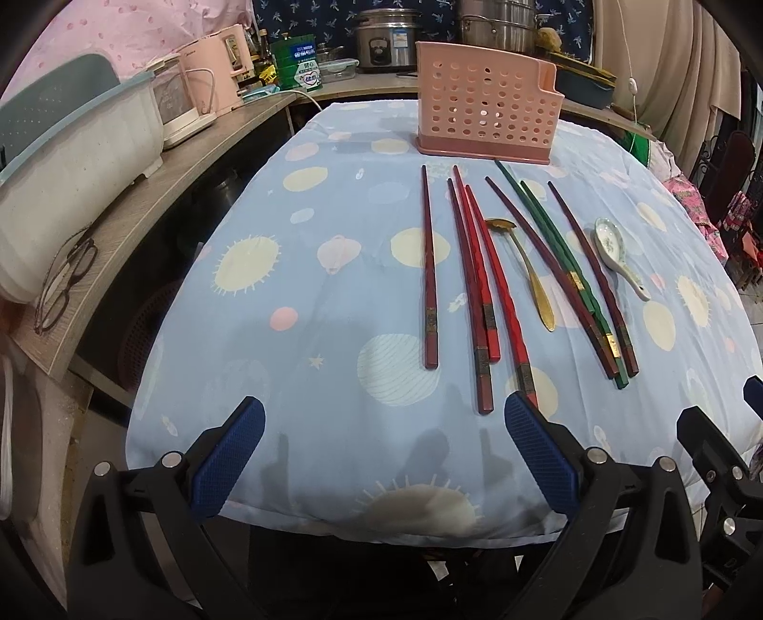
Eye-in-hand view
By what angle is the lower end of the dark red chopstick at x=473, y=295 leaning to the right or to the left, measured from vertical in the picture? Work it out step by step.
Ends: lower x=486, y=413; upper x=449, y=178
Result: 9° to the right

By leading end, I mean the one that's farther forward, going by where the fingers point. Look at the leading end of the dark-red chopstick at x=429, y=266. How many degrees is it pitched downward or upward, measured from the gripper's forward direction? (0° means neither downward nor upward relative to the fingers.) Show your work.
Ends: upper x=423, y=165; lower x=431, y=368
Axis, lower to upper (right, down, forward): [0.08, -0.81, 0.58]
Fingers: [-0.01, -0.27, 0.96]
Result: 39° upward

